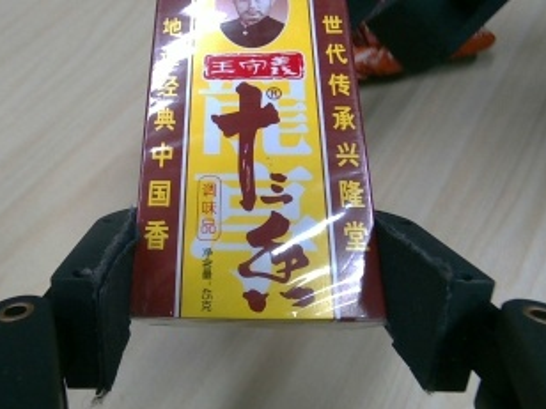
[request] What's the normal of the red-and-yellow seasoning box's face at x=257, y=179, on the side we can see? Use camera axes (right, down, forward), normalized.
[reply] x=0.10, y=-0.33, z=-0.94
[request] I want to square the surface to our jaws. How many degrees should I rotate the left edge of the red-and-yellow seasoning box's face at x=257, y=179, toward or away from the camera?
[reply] turn it 2 degrees toward the camera
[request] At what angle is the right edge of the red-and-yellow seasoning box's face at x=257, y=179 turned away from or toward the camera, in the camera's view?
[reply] 4 degrees away
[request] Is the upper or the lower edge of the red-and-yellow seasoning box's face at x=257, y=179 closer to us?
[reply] lower
